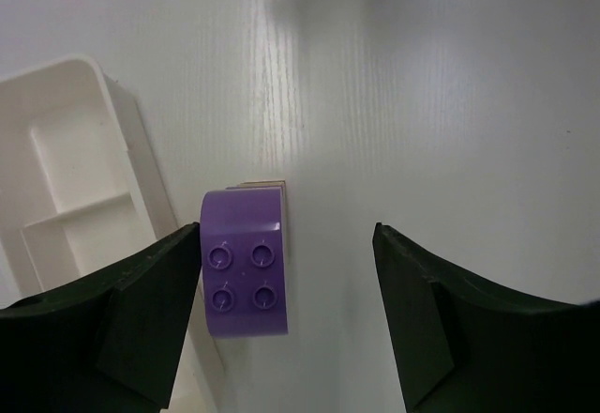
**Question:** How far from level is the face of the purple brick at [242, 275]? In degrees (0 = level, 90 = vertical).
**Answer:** 2°.

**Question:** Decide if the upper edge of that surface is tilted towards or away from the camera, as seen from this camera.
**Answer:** Towards the camera.

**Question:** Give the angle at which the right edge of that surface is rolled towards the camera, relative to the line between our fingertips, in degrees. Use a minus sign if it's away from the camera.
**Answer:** -2

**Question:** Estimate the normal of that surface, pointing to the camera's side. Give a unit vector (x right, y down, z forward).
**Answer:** x=0.03, y=0.12, z=-0.99

